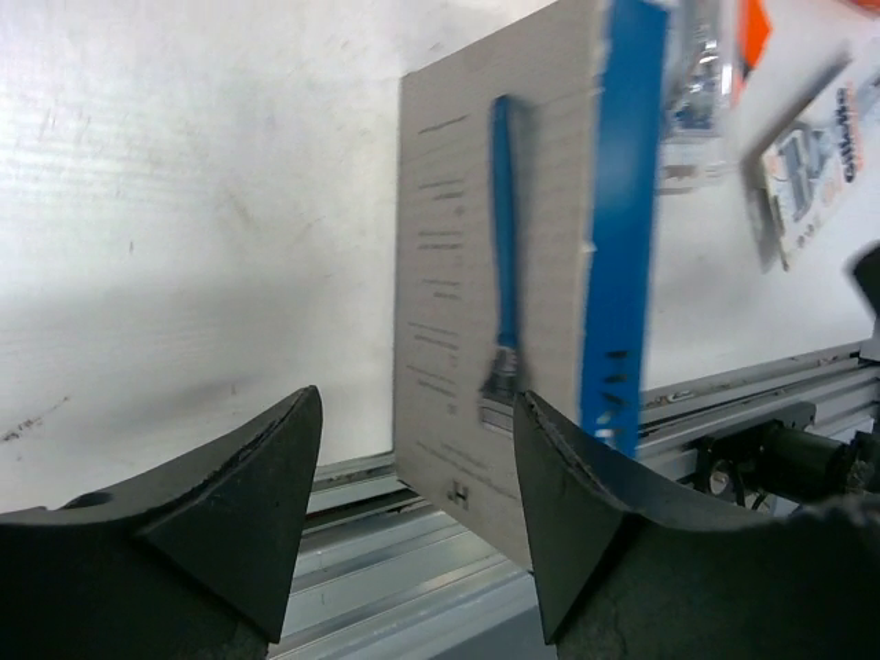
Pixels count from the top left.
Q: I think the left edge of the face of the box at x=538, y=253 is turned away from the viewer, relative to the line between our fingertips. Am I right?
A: yes
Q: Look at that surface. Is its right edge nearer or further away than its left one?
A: nearer
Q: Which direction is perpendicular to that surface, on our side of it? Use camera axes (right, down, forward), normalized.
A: (-0.82, 0.06, -0.57)
